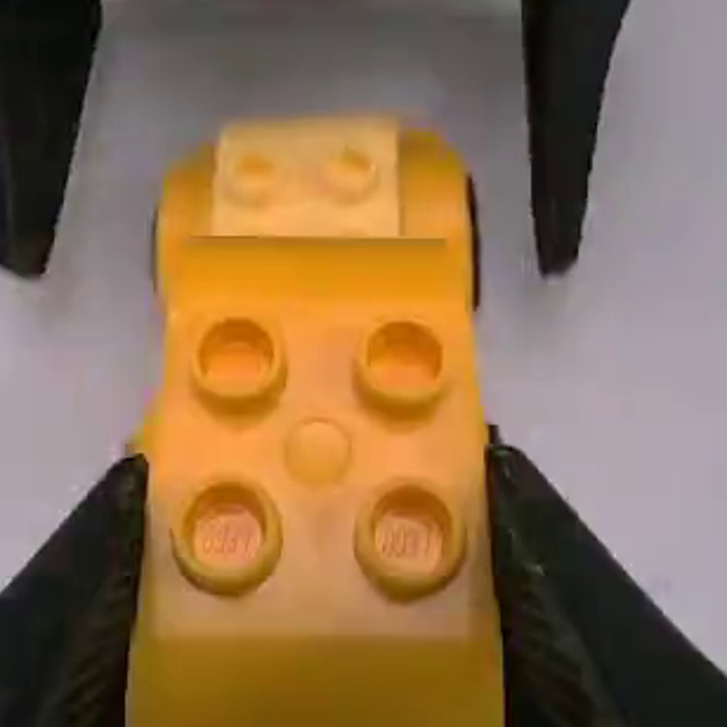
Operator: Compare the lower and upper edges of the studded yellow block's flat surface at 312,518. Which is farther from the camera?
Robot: The upper edge
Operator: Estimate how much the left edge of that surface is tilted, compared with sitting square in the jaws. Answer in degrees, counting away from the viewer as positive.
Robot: 1
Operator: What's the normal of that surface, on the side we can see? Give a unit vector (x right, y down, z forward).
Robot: (0.02, -0.44, -0.90)
